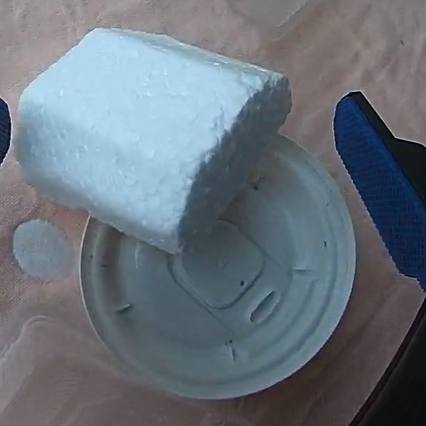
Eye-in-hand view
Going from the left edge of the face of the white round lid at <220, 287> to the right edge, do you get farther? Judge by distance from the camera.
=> yes
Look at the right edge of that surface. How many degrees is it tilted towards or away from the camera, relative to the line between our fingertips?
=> 15° away from the camera
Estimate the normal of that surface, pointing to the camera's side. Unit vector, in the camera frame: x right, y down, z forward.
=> [0.37, -0.02, -0.93]
